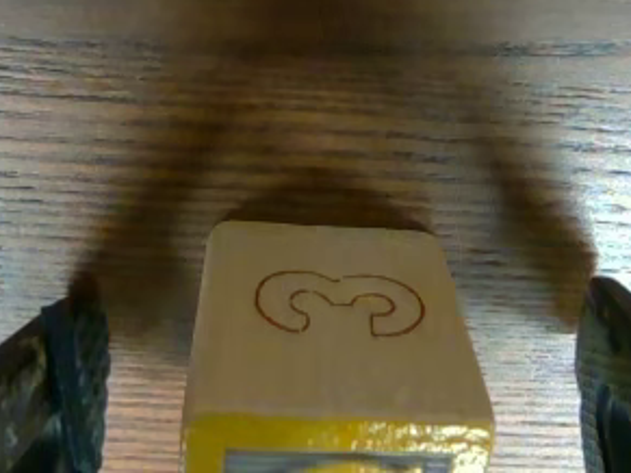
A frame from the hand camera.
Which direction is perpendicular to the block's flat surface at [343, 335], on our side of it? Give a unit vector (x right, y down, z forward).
x=0.09, y=-0.79, z=-0.60
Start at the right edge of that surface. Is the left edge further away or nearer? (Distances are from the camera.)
Nearer.
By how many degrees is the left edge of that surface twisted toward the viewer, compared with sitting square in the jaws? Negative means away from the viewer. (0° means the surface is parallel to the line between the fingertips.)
5
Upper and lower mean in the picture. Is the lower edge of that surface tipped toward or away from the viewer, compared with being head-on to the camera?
Toward the viewer.
